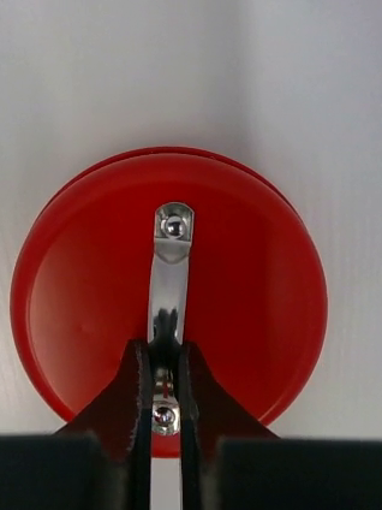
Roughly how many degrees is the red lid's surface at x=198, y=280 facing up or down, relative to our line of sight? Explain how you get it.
Normal (right, down, forward): [0.01, 0.23, -0.97]
Result: down by 16°
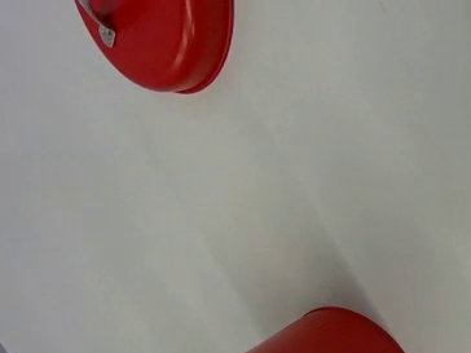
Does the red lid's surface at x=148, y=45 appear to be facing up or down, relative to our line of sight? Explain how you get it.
Normal (right, down, forward): [-0.73, 0.26, -0.64]
Result: down
